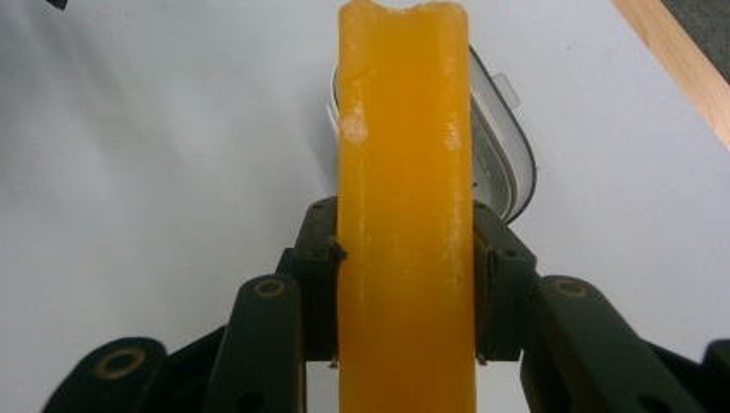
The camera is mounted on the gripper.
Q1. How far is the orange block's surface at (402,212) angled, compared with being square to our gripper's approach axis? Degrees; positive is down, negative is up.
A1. -22

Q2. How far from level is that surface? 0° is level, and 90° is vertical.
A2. 10°

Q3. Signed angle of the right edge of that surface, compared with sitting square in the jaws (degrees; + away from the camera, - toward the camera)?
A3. -3

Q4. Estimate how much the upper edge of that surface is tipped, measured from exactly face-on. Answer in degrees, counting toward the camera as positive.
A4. -3

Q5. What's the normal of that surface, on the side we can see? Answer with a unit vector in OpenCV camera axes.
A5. x=-0.04, y=-0.07, z=-1.00

